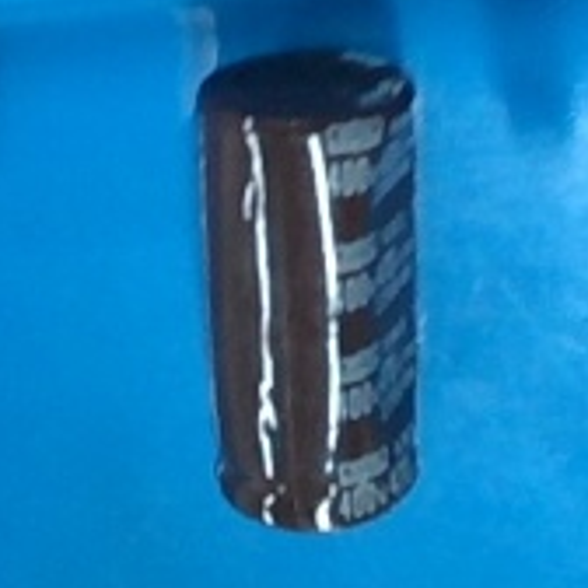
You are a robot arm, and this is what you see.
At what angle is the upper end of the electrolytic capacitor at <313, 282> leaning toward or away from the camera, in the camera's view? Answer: toward by 30°
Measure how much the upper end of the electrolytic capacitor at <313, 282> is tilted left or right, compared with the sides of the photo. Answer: left by 2°
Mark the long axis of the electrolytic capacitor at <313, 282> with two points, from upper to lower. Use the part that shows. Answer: <305, 50> and <322, 532>
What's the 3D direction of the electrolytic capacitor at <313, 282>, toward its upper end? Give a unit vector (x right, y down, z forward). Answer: [-0.04, -0.87, -0.49]
